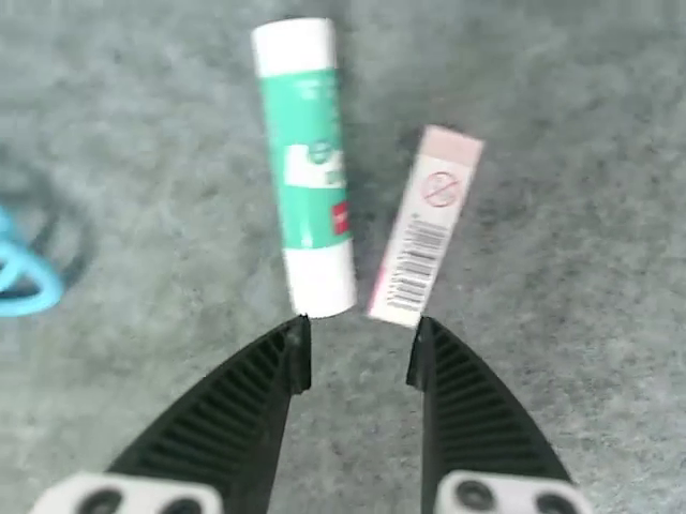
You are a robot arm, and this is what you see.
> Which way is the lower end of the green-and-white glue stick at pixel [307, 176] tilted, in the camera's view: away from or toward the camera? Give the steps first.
Ends: lower [325, 317]; upper [288, 19]
Axis, upper to lower (right, down, forward): x=0.10, y=0.95, z=0.30
Result: away from the camera
